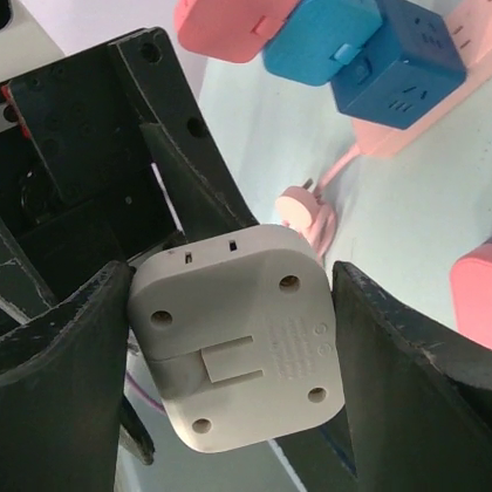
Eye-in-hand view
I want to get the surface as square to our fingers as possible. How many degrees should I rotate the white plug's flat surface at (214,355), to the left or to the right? Turn it left by 6 degrees.
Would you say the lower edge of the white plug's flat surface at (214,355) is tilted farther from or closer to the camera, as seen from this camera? Farther.
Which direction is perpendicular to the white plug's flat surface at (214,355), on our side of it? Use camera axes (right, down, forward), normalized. [0.11, 0.40, -0.91]
